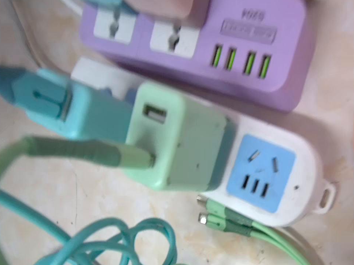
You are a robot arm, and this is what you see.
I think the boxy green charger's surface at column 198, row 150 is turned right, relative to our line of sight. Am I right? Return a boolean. True
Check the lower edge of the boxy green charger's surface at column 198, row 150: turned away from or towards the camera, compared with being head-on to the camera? Away from the camera.
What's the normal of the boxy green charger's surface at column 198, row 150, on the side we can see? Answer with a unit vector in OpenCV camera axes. [0.69, 0.26, -0.68]
